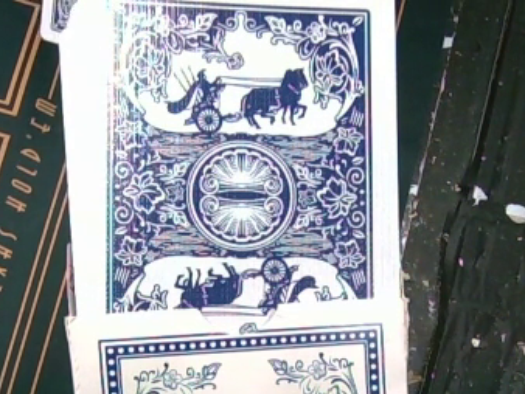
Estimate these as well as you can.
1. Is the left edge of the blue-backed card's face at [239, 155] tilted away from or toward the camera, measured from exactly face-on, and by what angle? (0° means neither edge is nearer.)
Toward by 2 degrees
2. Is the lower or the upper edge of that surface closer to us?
Lower
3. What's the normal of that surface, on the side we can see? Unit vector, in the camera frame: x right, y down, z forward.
(0.07, -0.32, -0.95)
